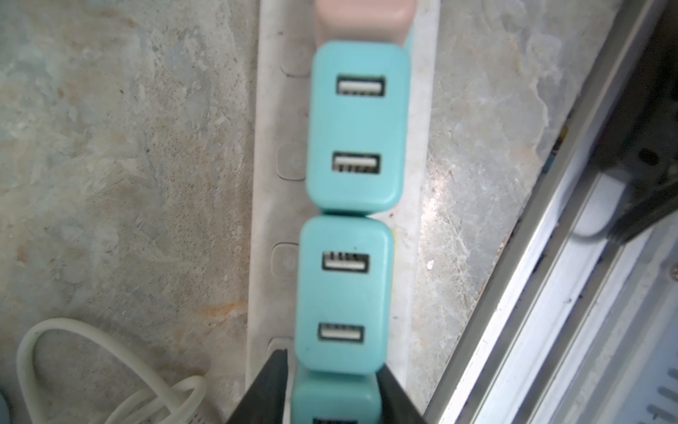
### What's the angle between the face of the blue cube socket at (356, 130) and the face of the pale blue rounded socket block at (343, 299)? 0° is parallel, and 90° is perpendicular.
1 deg.

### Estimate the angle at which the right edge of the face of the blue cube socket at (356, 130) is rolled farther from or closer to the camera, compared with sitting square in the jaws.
2 deg closer.

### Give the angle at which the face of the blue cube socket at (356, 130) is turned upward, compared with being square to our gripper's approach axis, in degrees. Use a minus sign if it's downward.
24

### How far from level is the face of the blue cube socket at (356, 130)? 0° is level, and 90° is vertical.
1 deg.

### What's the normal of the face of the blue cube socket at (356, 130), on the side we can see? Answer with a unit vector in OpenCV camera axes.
[0.03, 0.00, -1.00]

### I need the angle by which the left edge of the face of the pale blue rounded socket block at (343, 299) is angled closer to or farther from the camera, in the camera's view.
2 deg closer.

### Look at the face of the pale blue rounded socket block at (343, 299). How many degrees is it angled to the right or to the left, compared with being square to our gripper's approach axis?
3 deg left.

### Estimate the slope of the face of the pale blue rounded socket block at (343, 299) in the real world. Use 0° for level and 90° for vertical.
2 deg.

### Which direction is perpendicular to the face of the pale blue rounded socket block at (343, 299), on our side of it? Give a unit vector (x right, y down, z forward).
[0.01, -0.01, -1.00]

